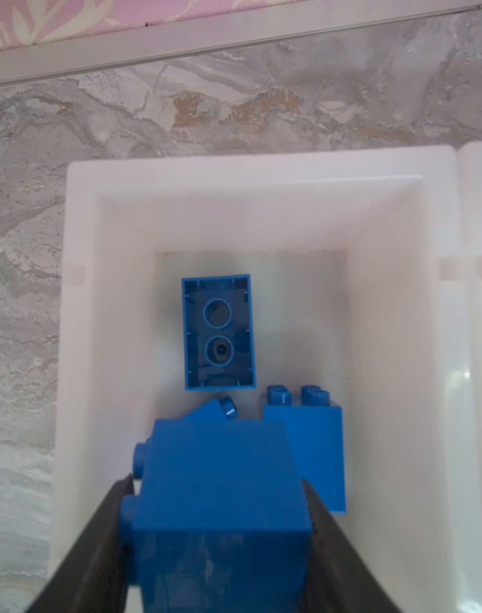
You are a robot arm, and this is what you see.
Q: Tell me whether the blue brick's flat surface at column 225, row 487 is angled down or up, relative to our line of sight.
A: up
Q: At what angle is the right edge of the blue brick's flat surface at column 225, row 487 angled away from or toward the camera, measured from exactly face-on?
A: toward by 1 deg
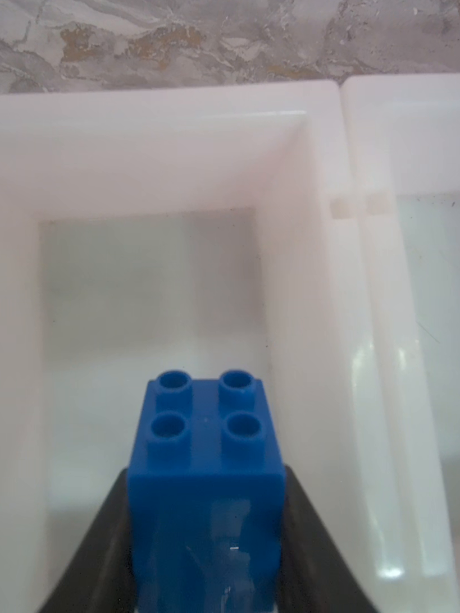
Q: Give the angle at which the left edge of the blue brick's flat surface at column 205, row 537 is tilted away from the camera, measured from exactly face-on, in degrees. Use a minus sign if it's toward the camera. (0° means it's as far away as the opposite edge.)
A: -1
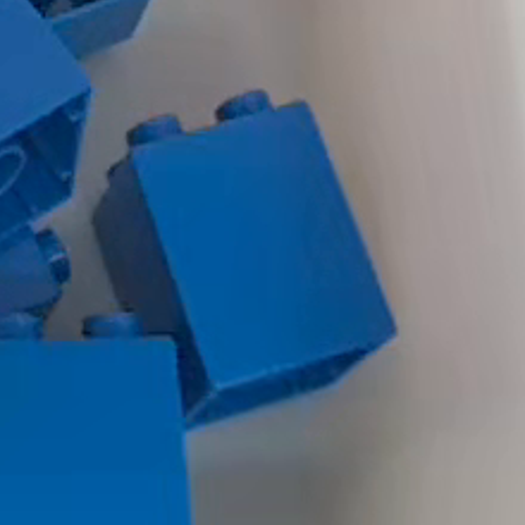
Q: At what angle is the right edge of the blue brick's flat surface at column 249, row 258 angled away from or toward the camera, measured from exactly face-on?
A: away by 17 deg
